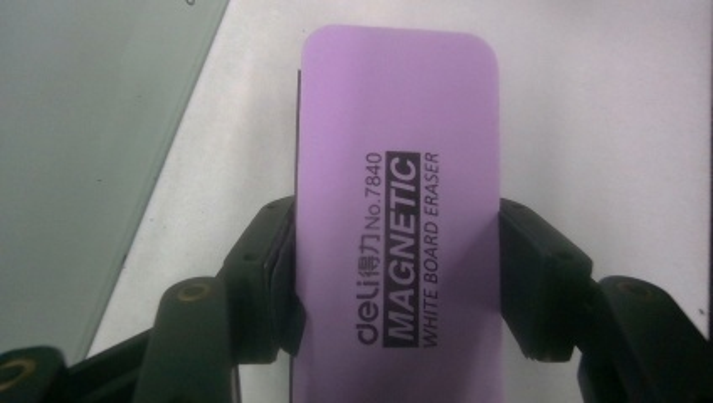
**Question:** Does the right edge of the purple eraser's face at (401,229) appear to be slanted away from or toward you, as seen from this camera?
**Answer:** away

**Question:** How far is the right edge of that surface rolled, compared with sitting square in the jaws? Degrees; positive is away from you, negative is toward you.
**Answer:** 5

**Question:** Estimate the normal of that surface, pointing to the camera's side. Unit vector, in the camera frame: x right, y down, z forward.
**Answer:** (0.08, -0.12, -0.99)

